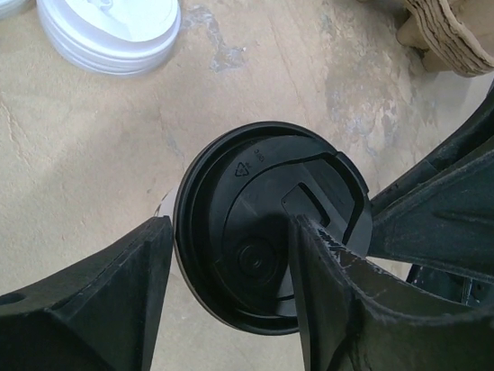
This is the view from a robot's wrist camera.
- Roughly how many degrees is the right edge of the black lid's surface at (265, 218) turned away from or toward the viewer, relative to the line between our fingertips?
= 17 deg away from the viewer
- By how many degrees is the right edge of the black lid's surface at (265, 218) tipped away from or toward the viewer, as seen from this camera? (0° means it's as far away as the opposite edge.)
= 20 deg away from the viewer
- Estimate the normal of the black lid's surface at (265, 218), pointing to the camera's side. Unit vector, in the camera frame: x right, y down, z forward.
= (0.29, -0.10, -0.95)
